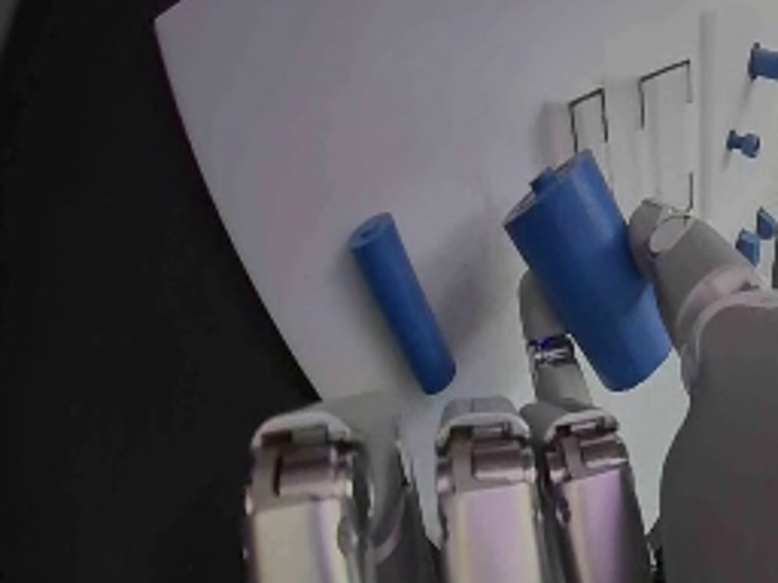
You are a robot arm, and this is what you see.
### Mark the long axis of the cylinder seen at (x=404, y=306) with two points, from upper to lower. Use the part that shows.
(x=366, y=222) and (x=445, y=386)

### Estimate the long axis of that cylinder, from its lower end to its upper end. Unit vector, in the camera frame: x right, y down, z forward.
(-0.48, -0.76, -0.43)

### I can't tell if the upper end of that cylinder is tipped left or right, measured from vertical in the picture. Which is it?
left

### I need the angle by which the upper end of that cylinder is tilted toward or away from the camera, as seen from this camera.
29° toward

